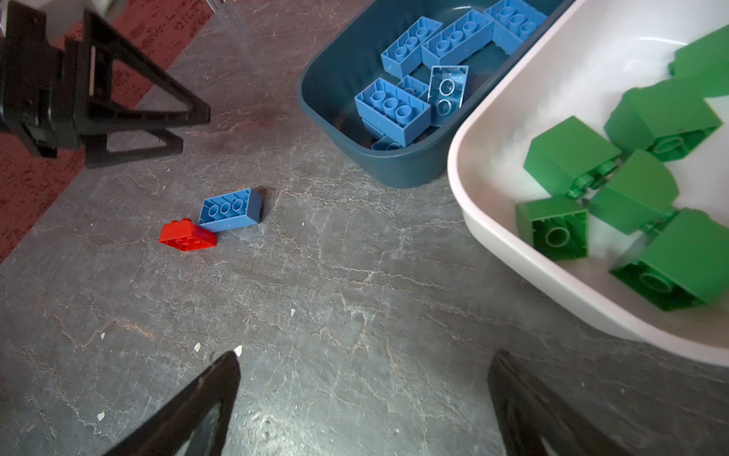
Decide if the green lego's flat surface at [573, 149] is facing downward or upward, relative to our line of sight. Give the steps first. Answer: Normal (right, down, forward): [-0.32, -0.38, -0.87]
Result: Upward
